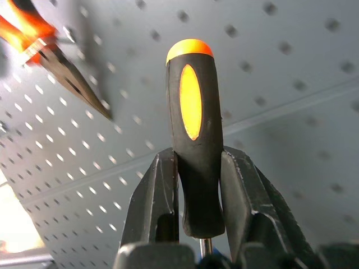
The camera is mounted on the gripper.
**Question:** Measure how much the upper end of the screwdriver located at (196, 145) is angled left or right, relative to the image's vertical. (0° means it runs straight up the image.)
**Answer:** 6° left

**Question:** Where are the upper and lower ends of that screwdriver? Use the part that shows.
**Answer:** (186, 39) and (207, 256)

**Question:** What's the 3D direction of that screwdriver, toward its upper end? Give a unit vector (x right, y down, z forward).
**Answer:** [-0.10, -0.99, -0.02]

